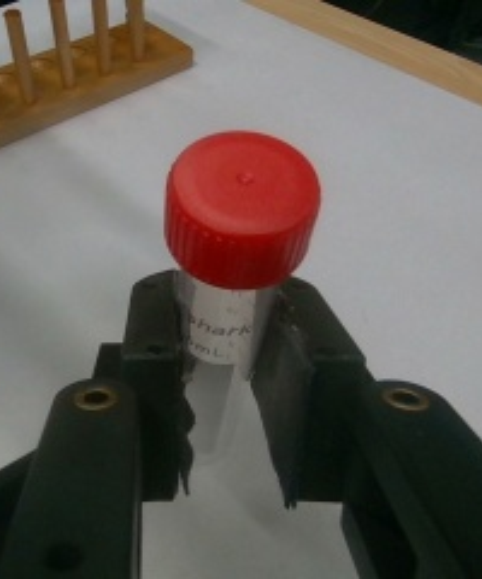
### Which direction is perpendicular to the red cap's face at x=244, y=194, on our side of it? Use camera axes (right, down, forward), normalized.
[0.02, -0.50, -0.86]

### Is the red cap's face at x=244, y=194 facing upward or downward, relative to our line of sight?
up

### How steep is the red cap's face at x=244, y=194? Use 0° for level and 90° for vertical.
10 degrees

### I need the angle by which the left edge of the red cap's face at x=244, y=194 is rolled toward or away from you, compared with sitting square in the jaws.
6 degrees away

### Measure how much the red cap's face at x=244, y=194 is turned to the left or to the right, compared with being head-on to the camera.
1 degree right

